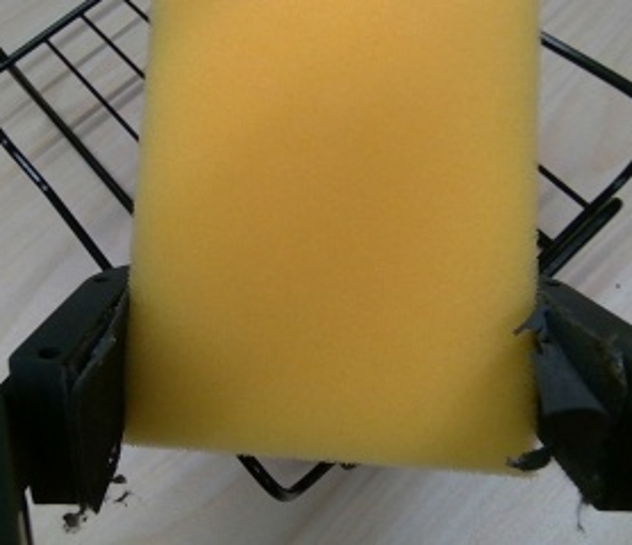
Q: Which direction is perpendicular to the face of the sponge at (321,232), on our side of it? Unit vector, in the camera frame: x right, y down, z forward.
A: (0.05, -0.03, -1.00)
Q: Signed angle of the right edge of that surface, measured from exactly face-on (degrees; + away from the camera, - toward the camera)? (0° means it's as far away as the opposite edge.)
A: 4
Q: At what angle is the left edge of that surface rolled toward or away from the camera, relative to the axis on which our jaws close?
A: Away from the camera by 2 degrees
